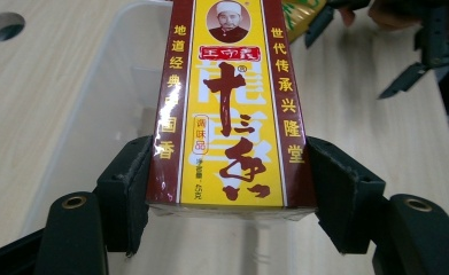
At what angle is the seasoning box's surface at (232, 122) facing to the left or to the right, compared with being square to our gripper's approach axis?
0 deg
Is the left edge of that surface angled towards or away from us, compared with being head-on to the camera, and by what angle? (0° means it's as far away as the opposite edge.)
towards by 6 deg
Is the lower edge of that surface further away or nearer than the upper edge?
nearer
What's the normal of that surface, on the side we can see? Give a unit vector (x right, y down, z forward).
[0.07, -0.43, -0.90]
